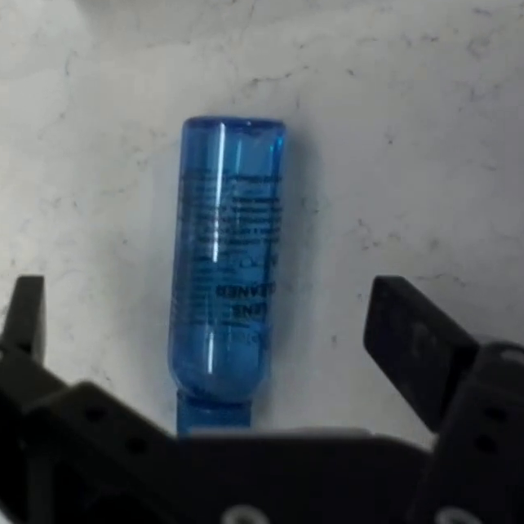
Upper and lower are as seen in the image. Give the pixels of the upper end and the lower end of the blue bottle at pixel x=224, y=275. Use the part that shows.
x=228, y=117 and x=220, y=439

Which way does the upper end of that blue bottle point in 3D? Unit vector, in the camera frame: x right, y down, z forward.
(0.03, -0.99, -0.16)

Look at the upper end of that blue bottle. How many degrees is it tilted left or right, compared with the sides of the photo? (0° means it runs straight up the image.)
1° right.

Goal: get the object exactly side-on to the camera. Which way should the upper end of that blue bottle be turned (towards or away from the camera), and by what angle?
Turn it 11° away from the camera.

